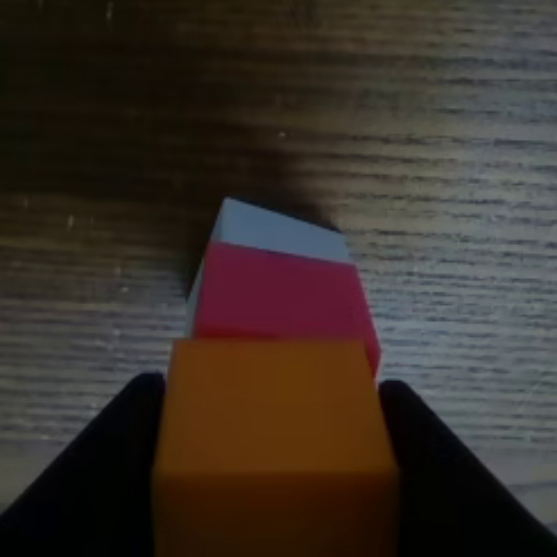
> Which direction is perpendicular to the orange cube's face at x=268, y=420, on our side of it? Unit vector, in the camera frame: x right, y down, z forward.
(0.04, -0.85, -0.52)
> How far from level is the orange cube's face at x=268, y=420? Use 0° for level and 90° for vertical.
84°
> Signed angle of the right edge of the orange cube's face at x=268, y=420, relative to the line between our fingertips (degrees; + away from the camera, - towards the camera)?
2
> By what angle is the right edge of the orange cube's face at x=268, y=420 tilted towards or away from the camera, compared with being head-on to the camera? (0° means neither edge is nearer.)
away from the camera by 3°
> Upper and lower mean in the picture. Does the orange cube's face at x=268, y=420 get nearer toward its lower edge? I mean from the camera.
yes
